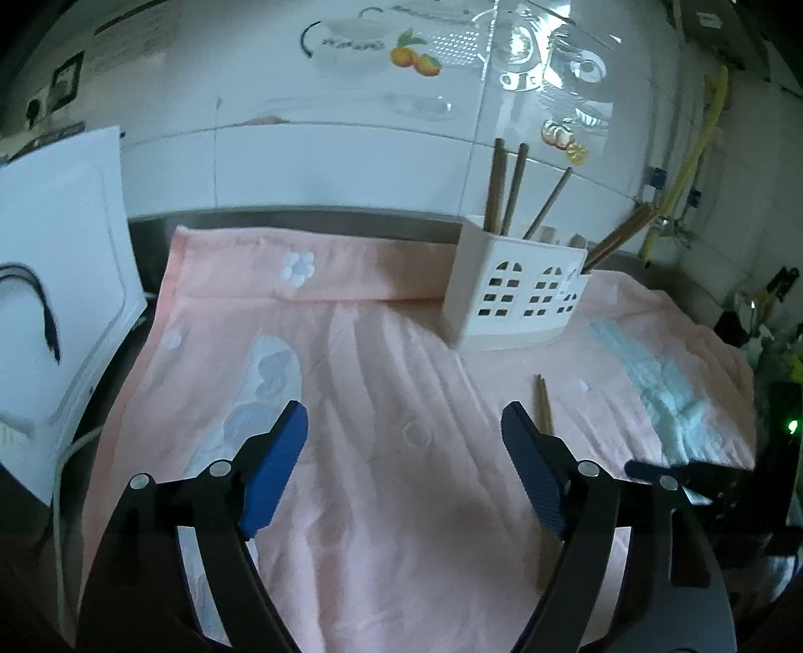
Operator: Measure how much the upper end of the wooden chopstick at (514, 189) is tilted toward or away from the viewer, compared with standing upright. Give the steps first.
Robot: Ends: upper (525, 143); lower (503, 235)
Axis, lower to upper (right, down, forward): (-0.07, -0.45, -0.89)
Up: (0.15, -0.79, -0.59)
Result: Toward by 29 degrees.
